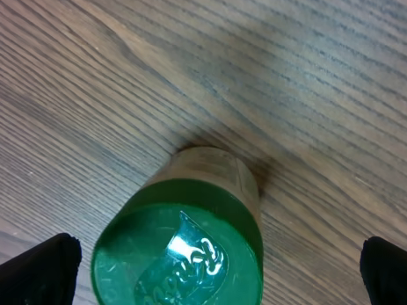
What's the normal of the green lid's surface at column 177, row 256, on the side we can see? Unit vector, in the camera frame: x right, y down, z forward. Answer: [-0.13, 0.19, -0.97]
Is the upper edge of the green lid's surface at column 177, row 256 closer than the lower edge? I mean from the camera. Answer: yes
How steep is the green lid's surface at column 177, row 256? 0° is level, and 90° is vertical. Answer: 4°
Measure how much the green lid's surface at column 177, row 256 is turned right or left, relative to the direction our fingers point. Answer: left by 3°
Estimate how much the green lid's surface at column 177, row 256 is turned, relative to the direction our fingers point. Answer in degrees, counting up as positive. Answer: 15
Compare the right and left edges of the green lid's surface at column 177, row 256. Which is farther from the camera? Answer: left
